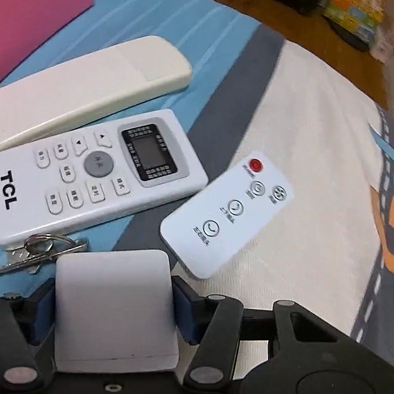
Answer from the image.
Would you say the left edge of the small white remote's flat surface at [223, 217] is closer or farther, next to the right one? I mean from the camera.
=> closer
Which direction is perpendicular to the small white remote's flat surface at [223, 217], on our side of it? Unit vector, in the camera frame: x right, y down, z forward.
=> [0.26, -0.41, -0.87]
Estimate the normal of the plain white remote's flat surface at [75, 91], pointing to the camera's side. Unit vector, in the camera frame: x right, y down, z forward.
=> [0.22, -0.42, -0.88]
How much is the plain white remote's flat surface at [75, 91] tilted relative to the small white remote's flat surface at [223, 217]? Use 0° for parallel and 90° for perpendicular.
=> 2 degrees
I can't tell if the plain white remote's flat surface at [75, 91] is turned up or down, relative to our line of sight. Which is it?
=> up
